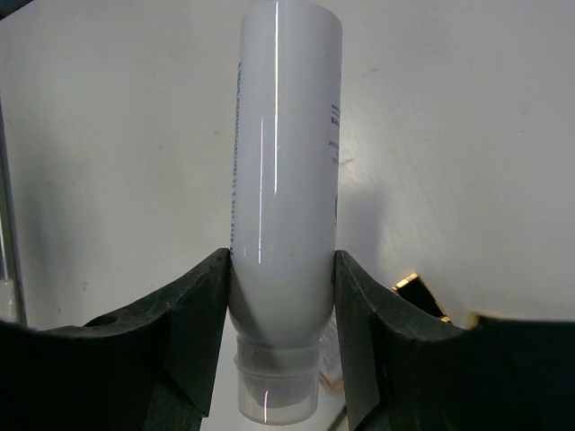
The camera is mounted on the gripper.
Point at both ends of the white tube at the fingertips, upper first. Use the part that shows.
(300, 0) and (273, 424)
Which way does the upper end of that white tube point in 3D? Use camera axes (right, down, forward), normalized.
[0.06, -1.00, 0.02]
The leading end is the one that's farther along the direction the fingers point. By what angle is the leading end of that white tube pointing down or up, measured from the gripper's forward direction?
Up by 38°
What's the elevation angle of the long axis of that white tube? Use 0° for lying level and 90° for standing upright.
6°
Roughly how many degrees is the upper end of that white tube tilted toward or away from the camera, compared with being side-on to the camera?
Away from the camera by 2°
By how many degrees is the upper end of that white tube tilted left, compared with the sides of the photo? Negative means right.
-4
